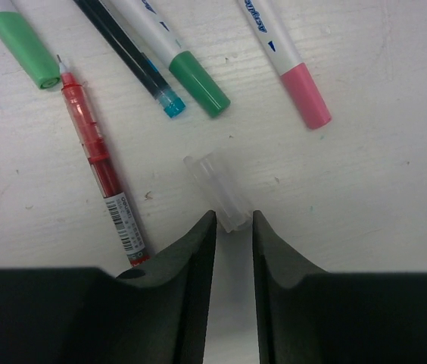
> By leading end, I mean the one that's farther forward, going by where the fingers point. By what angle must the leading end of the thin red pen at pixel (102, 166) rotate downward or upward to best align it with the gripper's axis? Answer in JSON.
{"turn": "down", "degrees": 53}
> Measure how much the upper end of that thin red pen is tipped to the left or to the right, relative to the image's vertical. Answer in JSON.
{"direction": "left", "degrees": 22}
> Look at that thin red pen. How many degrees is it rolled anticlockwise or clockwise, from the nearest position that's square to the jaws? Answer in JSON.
{"direction": "anticlockwise", "degrees": 22}
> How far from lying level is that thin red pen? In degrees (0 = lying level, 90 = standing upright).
0°.
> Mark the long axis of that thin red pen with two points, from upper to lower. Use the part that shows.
(57, 55) and (141, 262)
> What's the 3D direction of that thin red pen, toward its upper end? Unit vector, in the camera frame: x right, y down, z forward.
[-0.31, -0.94, -0.15]
